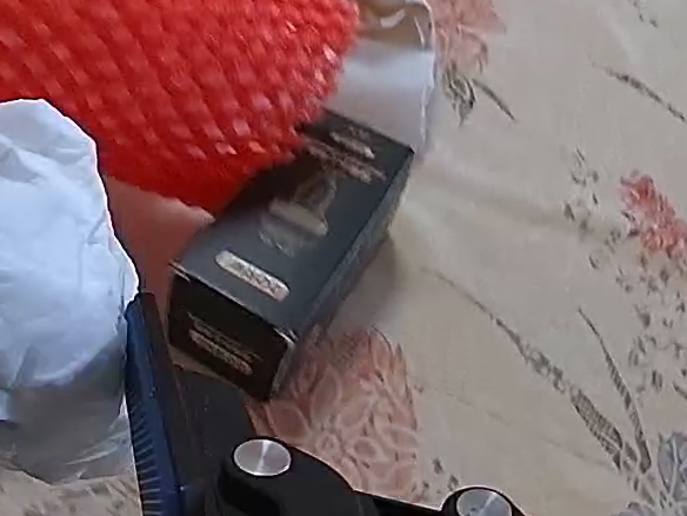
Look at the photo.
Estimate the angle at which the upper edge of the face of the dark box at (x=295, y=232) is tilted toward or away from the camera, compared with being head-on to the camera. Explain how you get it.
Normal (right, down, forward): [0.23, -0.60, -0.77]
Result: 40 degrees away
